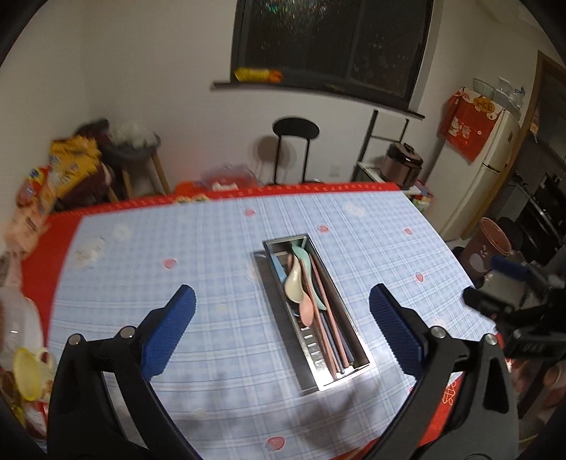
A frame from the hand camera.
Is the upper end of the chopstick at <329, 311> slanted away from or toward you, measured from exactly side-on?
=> away
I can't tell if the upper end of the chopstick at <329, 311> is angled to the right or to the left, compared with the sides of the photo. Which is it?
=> left
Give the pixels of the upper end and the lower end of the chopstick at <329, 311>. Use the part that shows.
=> <309, 254> and <347, 367>
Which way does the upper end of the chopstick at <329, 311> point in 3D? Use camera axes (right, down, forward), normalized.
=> x=-0.22, y=-0.77, z=0.60
